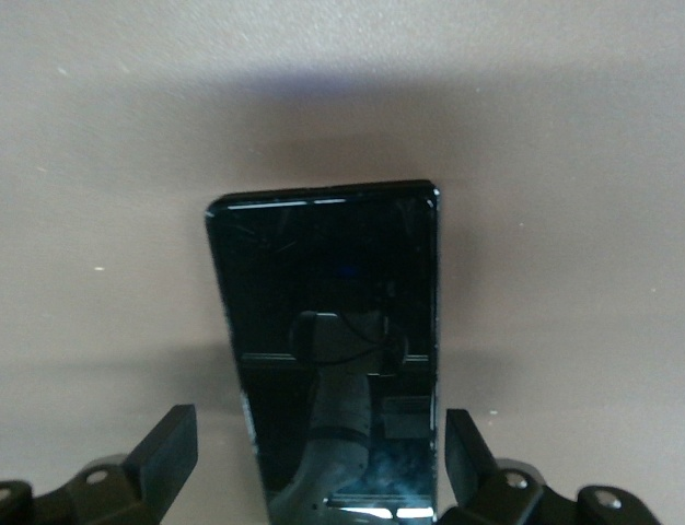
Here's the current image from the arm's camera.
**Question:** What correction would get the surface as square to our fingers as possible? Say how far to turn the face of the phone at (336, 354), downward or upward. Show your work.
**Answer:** Normal (right, down, forward): (-0.06, 0.37, -0.93)
Fingers: (0.02, -0.11, 0.99)
Result: turn it upward by 15 degrees

